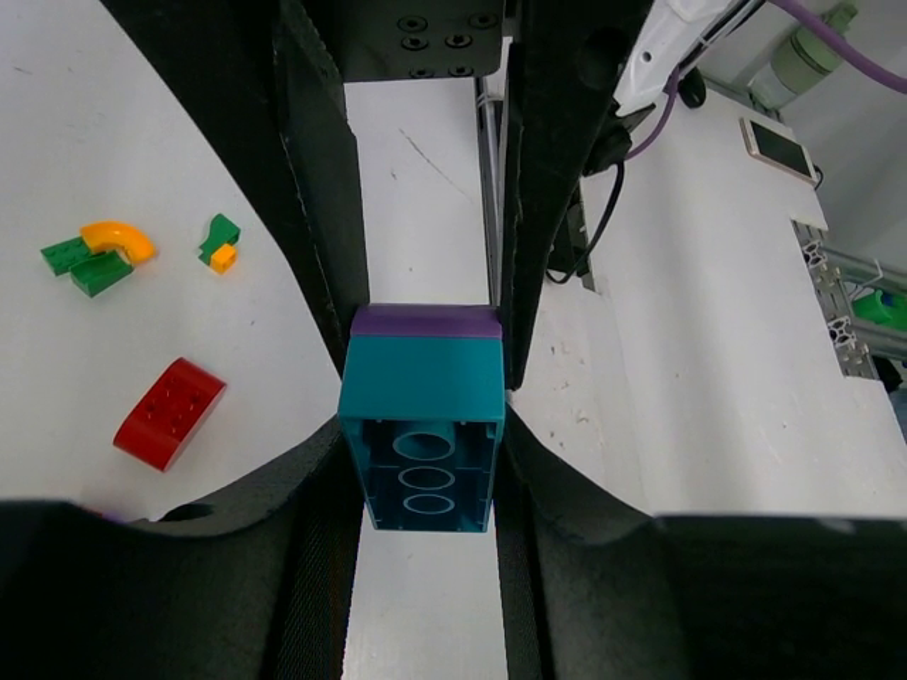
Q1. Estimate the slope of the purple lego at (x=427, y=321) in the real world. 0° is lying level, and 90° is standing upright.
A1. 26°

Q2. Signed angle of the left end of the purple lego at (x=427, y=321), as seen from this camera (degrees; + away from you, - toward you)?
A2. 3

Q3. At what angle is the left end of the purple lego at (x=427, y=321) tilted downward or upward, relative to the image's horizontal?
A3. Upward by 1°

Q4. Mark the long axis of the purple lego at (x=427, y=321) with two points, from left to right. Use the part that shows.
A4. (x=352, y=319) and (x=501, y=323)

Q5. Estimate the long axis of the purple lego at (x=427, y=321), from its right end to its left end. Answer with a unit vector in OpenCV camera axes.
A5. (-1.00, -0.02, 0.01)

